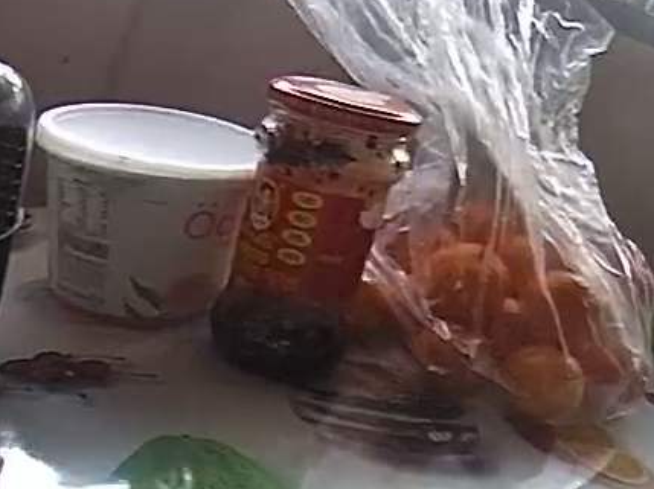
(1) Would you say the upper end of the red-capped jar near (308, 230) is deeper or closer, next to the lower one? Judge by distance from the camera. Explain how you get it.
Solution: Ends: upper (356, 86); lower (263, 377)
Axis, lower to upper (right, down, forward): (0.28, -0.90, -0.32)
Result: closer
